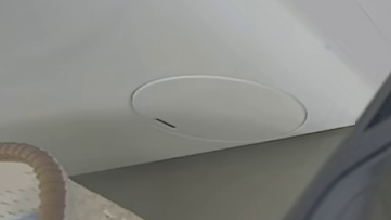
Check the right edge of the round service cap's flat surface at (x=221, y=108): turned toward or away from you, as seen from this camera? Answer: Toward me
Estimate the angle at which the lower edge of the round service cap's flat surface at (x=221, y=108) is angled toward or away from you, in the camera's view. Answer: 67° away from me
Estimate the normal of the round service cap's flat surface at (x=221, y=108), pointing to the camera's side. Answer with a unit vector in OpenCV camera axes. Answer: (-0.19, 0.90, -0.38)
